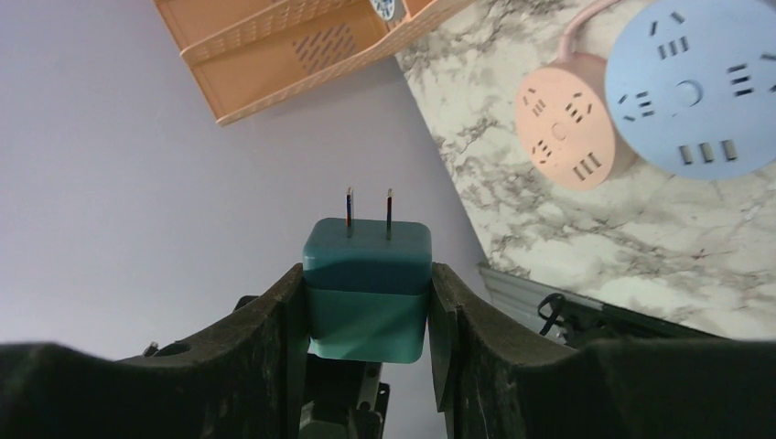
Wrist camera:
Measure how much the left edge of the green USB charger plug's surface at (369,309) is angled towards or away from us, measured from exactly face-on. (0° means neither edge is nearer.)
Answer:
away by 7°
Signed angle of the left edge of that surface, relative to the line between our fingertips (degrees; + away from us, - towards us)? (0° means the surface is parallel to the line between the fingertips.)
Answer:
3
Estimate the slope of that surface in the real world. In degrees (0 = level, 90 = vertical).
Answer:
64°
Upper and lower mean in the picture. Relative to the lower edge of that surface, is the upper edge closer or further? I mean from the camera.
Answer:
closer
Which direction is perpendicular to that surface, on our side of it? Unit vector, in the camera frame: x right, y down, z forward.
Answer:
(-0.05, 0.42, -0.91)
